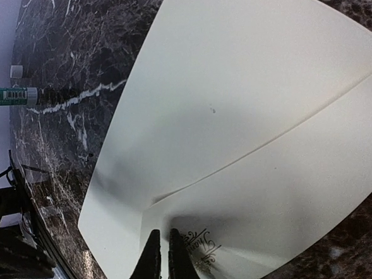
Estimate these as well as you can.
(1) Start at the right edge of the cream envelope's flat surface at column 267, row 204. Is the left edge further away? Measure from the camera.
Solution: yes
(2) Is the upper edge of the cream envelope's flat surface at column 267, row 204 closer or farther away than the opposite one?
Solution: closer
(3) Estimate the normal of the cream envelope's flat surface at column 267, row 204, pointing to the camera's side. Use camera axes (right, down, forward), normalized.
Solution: (-0.59, 0.10, -0.80)
